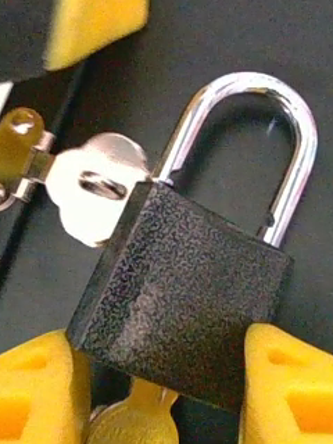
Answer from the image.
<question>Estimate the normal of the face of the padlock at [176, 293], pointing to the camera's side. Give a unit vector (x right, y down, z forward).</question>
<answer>[0.36, -0.03, -0.93]</answer>
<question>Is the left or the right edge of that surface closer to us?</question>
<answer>left</answer>
